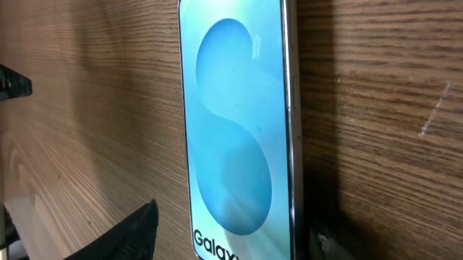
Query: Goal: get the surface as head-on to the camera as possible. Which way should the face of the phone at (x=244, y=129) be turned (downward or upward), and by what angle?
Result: Turn it up by 8 degrees.
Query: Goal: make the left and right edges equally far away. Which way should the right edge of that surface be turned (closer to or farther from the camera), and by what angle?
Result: Turn it farther from the camera by 39 degrees.
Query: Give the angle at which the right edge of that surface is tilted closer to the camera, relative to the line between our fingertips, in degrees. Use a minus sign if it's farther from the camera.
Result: 42
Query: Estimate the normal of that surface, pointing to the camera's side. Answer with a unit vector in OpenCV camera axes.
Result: (-0.67, 0.11, -0.73)
